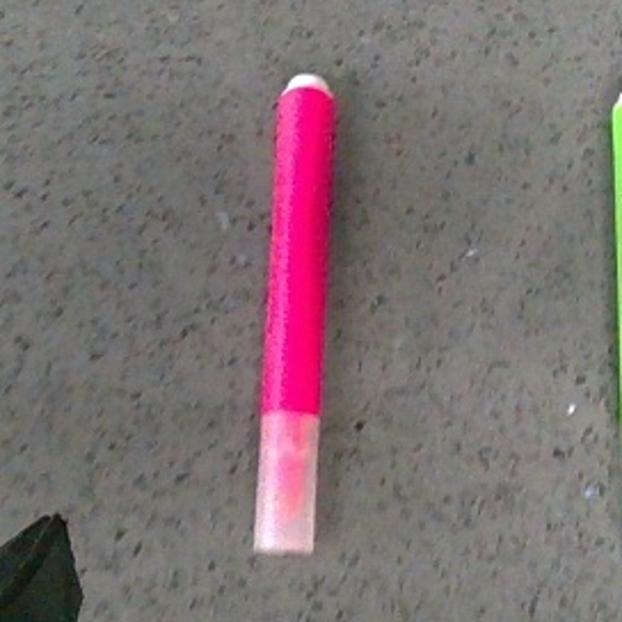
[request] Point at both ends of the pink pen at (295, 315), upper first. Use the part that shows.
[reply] (310, 76) and (281, 553)
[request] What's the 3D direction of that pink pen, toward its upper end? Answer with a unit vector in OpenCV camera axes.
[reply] (0.06, -0.97, 0.25)
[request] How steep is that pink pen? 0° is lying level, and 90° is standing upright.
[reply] 0 deg
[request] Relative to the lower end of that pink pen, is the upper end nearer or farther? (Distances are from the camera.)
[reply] farther
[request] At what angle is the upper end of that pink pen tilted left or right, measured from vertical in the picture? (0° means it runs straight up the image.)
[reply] 3 deg right
